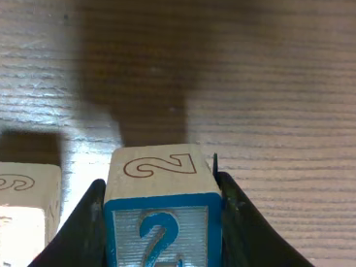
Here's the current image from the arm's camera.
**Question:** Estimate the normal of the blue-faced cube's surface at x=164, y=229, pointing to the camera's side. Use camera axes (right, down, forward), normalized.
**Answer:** x=0.17, y=0.37, z=-0.91

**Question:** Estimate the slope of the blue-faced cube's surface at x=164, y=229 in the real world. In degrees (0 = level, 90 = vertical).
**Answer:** 3 deg

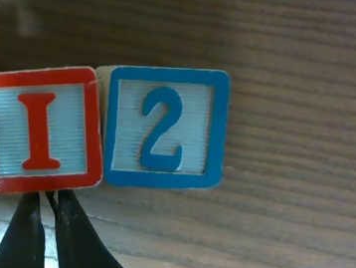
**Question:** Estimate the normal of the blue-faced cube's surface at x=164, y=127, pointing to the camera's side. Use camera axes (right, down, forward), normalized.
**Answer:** x=0.37, y=0.18, z=-0.91

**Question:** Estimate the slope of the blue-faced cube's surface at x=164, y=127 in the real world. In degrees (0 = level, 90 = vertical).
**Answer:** 1 deg

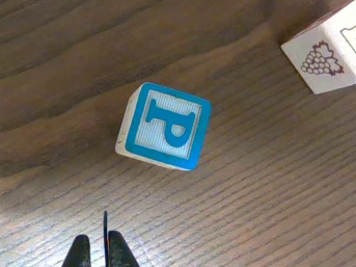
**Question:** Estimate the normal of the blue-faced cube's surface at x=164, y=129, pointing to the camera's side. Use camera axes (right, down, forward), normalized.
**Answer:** x=0.29, y=-0.07, z=-0.96

